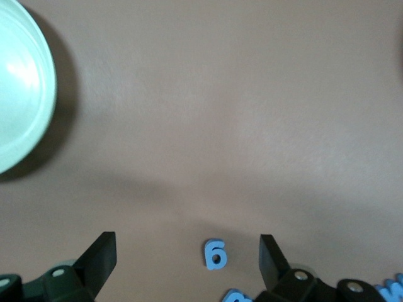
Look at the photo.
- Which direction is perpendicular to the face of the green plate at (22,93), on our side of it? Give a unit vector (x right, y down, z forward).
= (-0.02, 0.04, -1.00)
